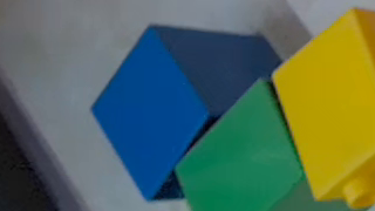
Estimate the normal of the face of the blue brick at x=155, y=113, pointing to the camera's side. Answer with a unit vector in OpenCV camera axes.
x=-0.84, y=-0.09, z=-0.54

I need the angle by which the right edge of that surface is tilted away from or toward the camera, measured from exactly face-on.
58° toward

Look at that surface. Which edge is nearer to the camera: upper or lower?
lower

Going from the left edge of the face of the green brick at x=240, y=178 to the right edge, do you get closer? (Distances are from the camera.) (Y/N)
Y

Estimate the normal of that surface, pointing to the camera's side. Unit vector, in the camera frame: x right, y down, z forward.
x=-0.84, y=-0.04, z=-0.54

